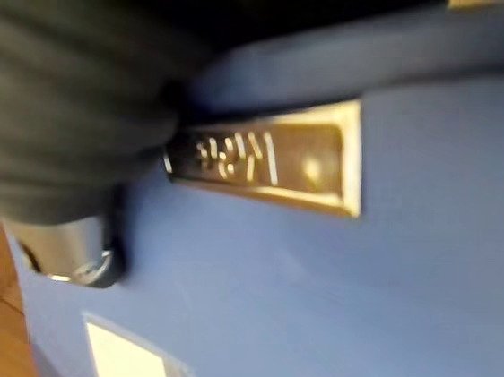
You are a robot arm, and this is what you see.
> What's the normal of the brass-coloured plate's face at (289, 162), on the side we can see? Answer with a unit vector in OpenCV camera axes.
(-0.57, 0.12, -0.81)
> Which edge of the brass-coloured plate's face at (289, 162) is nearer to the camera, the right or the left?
Right.
